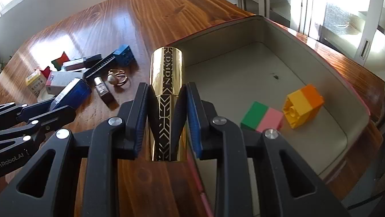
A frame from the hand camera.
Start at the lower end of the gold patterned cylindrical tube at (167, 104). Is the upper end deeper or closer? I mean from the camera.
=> deeper
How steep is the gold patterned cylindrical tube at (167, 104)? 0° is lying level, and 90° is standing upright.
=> 18°
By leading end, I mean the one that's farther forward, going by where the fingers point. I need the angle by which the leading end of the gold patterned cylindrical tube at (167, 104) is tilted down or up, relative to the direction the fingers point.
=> 38° up
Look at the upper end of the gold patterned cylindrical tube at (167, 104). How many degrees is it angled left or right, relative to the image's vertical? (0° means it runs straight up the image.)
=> 2° right
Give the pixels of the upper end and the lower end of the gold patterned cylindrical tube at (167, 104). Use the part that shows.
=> (169, 47) and (164, 161)
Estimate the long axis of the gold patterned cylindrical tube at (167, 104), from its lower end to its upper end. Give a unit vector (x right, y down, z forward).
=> x=-0.03, y=-0.96, z=0.28
